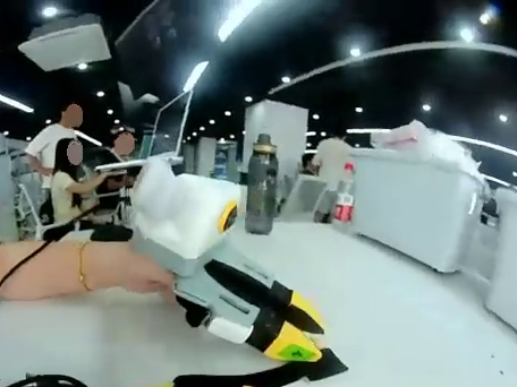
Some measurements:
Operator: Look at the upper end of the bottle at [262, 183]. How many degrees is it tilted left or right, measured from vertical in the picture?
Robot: right by 3 degrees
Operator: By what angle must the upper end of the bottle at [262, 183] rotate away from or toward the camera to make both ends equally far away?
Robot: turn it away from the camera by 1 degree
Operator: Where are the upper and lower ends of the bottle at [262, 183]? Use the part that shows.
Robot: [264, 133] and [259, 234]
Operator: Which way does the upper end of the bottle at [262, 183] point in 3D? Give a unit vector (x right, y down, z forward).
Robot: x=0.06, y=-1.00, z=-0.05
